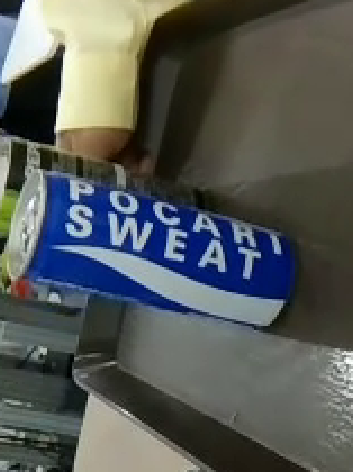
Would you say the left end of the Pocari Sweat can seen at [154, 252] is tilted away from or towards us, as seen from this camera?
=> towards
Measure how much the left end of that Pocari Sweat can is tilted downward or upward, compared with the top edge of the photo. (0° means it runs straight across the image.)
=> up by 14°
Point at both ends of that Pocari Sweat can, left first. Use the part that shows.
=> [13, 219] and [293, 289]
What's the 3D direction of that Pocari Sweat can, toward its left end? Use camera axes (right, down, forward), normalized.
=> (-0.92, -0.24, -0.31)
